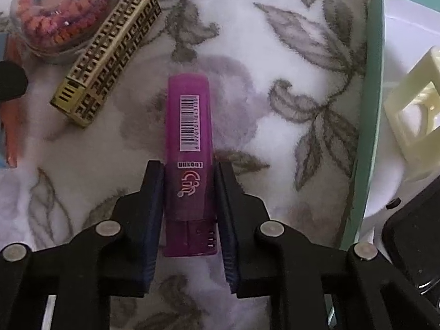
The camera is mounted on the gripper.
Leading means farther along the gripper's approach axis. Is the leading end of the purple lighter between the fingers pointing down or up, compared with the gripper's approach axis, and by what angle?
Up by 44°
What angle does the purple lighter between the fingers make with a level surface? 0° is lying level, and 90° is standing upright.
5°
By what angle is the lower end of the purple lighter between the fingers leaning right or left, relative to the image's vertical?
Left by 1°
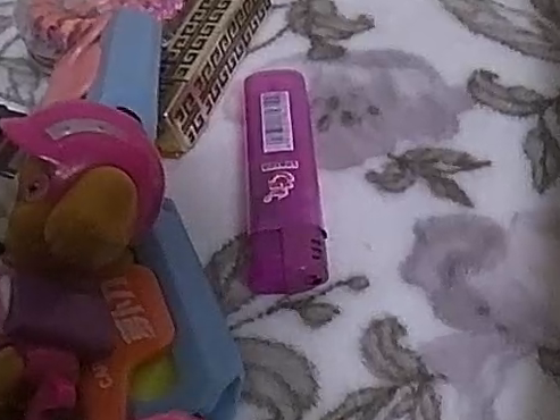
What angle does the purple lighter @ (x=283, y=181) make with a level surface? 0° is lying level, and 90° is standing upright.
2°
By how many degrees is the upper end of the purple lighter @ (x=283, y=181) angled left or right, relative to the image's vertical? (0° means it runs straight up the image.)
Left by 3°
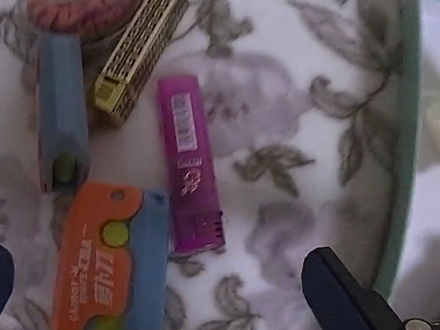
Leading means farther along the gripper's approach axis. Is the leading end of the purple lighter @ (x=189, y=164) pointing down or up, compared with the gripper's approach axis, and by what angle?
Up by 53°
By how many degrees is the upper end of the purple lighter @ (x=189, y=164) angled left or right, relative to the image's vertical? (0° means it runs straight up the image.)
Left by 7°
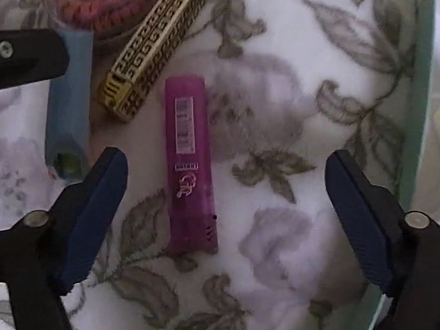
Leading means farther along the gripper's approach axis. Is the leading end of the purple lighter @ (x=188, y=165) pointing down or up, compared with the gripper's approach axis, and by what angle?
Up by 47°
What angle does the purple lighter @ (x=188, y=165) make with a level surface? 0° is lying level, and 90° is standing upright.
1°
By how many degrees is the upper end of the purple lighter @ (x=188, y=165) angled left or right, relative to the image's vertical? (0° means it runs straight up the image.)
Left by 4°
